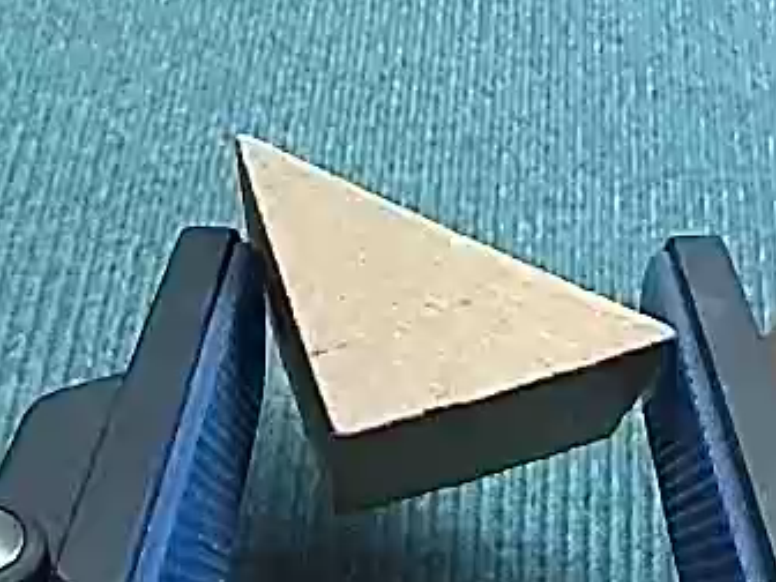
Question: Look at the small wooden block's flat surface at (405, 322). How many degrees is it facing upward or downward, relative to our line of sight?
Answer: Upward by 27 degrees

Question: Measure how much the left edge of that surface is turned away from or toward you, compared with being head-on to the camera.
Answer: Away from me by 4 degrees

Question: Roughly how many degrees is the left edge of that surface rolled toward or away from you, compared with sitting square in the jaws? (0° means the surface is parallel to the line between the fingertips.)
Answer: Away from me by 4 degrees

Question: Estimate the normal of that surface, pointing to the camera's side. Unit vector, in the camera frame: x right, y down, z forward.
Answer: (-0.08, -0.47, -0.88)

